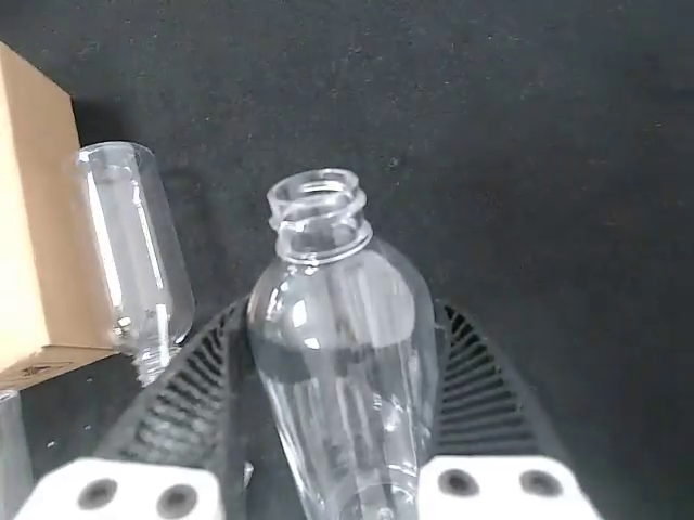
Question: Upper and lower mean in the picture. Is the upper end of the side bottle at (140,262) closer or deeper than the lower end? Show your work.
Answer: Ends: upper (111,141); lower (167,379)
Axis, lower to upper (right, down, forward): x=-0.30, y=-0.94, z=0.18
Result: Deeper

